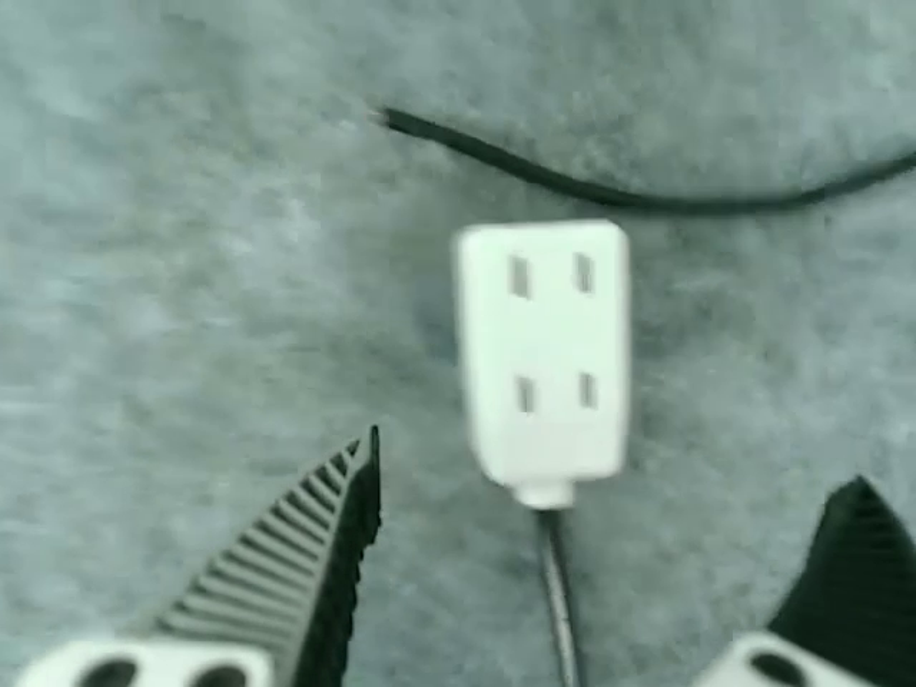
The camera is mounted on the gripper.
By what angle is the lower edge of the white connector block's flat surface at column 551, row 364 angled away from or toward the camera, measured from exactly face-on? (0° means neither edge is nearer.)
15° away from the camera
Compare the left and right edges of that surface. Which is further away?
The right edge
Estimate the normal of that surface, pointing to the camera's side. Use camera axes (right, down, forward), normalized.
(0.08, 0.23, -0.97)
